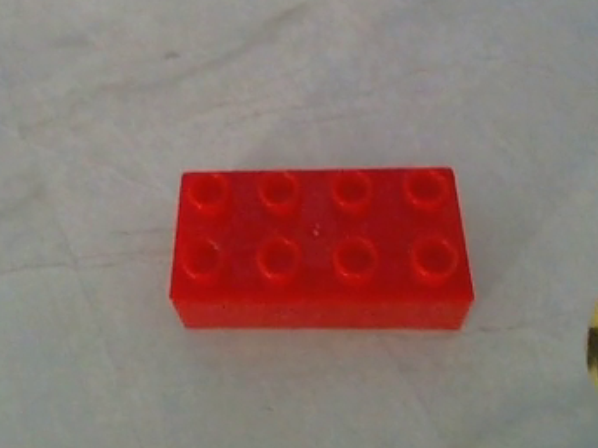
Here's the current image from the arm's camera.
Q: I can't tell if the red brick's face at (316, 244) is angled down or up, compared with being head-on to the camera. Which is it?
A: up
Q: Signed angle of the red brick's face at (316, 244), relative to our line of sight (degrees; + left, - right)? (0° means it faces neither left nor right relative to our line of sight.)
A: 4
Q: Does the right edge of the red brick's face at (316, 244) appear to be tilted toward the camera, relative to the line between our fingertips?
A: yep
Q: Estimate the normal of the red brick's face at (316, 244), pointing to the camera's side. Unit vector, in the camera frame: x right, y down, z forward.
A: (-0.08, -0.32, -0.94)
